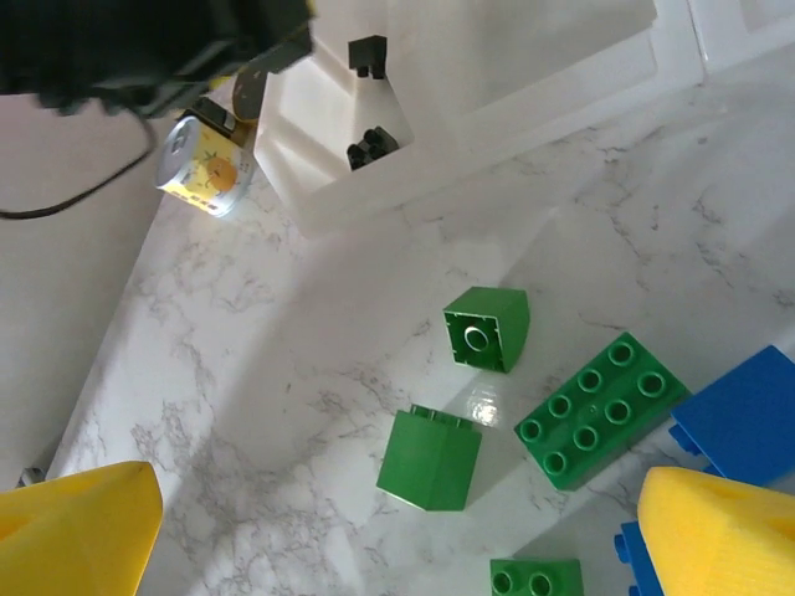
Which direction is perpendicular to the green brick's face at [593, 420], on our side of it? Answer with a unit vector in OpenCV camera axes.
[-0.58, -0.33, -0.75]
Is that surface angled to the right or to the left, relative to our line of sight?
left
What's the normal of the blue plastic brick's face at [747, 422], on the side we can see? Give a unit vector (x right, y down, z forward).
[-0.60, -0.33, -0.73]
